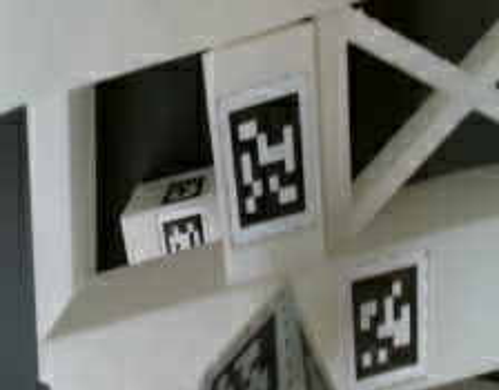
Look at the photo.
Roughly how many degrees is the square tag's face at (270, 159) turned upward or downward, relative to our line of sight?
11° downward

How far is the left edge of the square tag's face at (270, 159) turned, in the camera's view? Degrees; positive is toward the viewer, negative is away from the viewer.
3

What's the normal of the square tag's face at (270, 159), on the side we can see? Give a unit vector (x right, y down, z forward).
[0.00, 0.24, -0.97]

